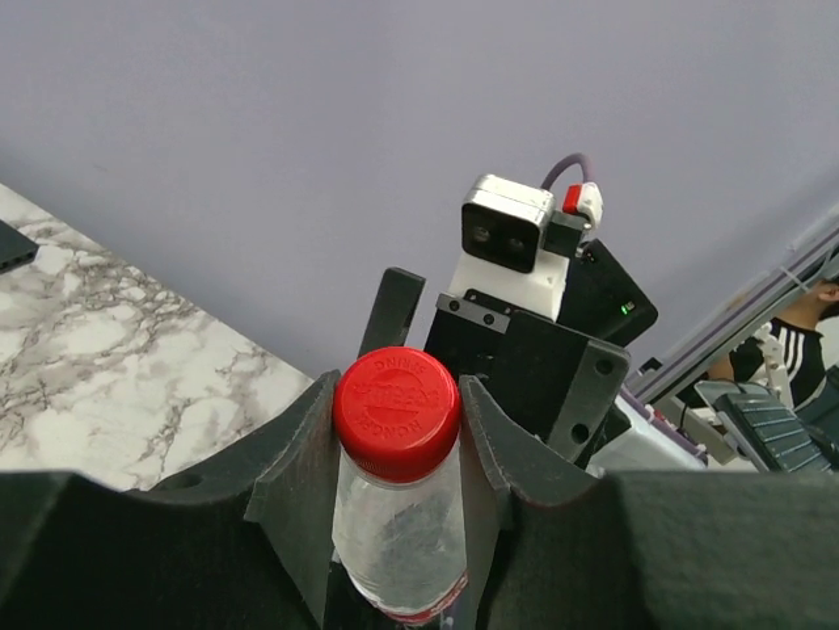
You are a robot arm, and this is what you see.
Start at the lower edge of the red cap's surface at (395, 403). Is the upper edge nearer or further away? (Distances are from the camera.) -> further away
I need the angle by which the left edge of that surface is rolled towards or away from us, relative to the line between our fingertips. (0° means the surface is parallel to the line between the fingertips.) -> 0°
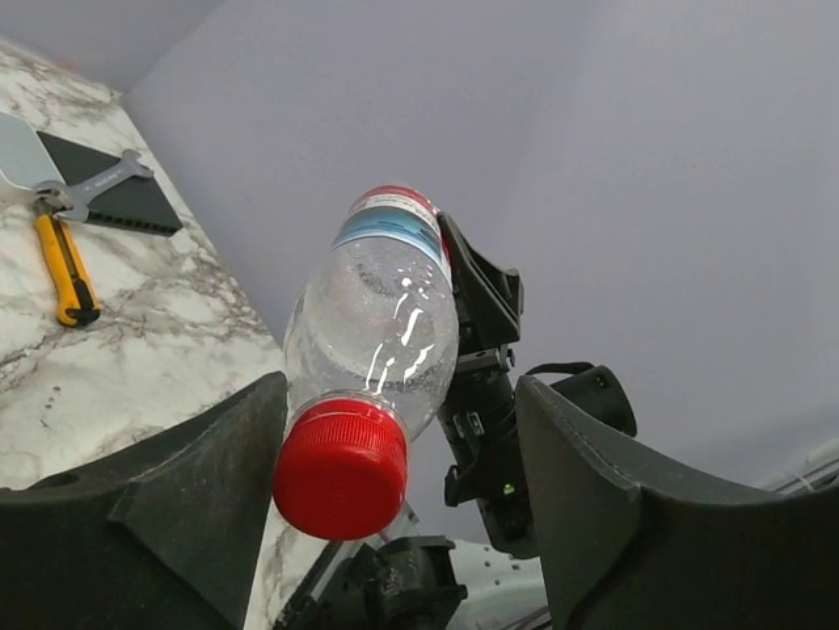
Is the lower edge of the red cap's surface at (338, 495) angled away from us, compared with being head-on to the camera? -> yes
